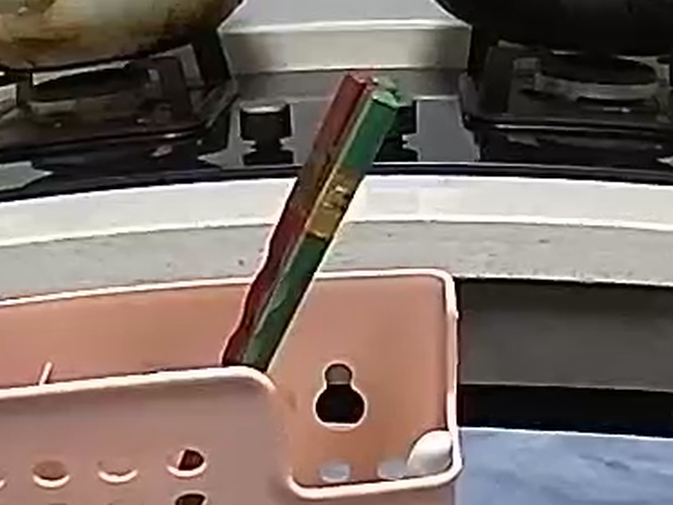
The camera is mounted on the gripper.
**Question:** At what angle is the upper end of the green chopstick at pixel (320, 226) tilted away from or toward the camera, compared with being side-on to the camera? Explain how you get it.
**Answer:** Ends: upper (392, 89); lower (251, 366)
Axis, lower to upper (right, down, forward): [0.42, -0.84, -0.34]
Result: 20 degrees toward the camera

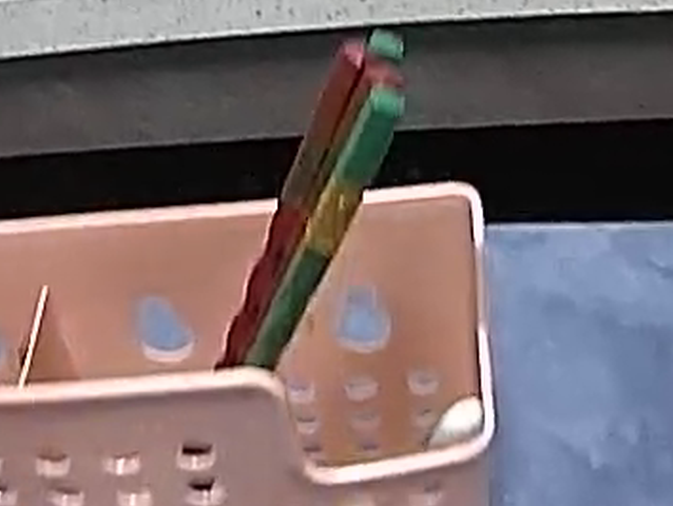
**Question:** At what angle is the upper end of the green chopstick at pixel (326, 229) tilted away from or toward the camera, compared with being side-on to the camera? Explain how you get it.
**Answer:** Ends: upper (393, 87); lower (259, 370)
Axis, lower to upper (right, down, forward): [0.35, -0.71, -0.61]
Result: 37 degrees toward the camera

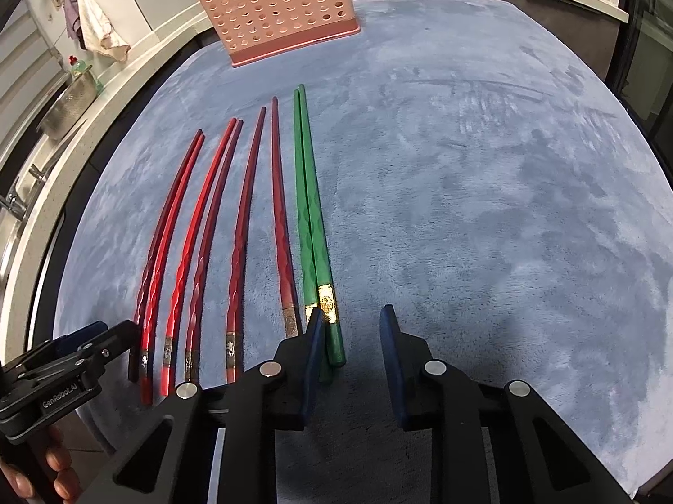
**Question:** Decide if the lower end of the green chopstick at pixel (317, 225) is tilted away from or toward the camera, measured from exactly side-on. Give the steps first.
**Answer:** Ends: lower (339, 366); upper (300, 84)
Axis, upper to lower (right, down, forward): [0.15, 0.87, -0.46]
Result: Toward the camera

